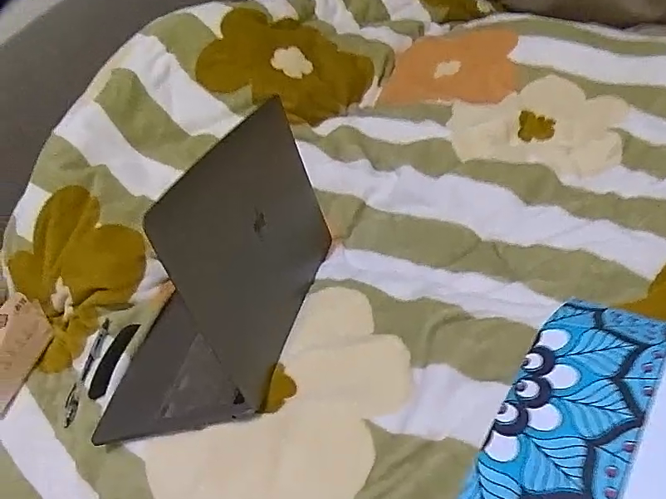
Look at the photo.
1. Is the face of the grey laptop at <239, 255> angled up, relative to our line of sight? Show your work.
Normal (right, down, forward): (0.90, -0.21, -0.38)
Result: Yes
